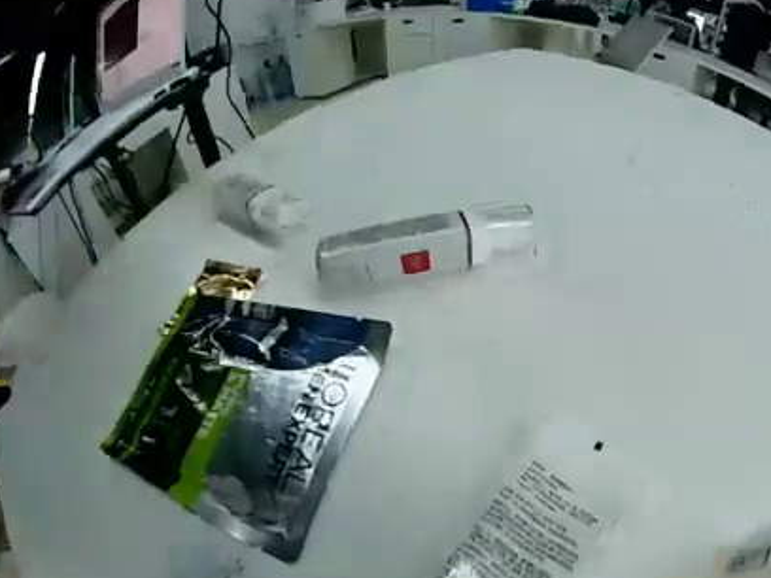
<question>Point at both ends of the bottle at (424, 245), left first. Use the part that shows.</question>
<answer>(317, 271) and (534, 229)</answer>
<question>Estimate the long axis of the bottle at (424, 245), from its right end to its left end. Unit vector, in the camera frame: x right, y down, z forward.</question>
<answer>x=-0.98, y=0.21, z=0.02</answer>
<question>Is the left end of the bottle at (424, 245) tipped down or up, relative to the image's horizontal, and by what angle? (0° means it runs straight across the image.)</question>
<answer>down by 11 degrees</answer>
